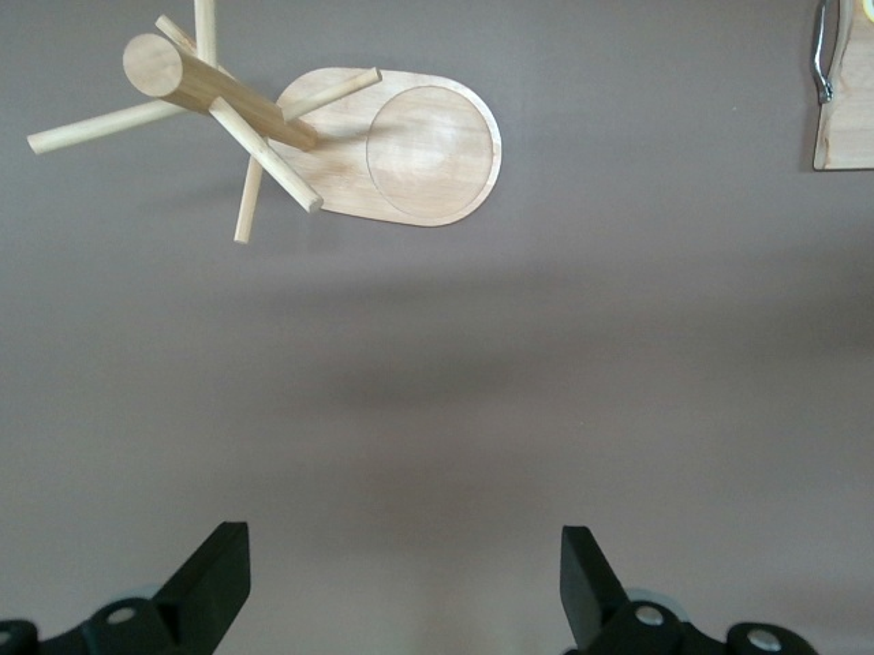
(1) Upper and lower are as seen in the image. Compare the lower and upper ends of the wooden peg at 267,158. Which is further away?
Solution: upper
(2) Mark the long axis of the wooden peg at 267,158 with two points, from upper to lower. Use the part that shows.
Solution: 212,100 and 317,209
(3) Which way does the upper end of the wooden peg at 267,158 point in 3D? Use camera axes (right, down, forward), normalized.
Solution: (-0.68, -0.71, 0.17)
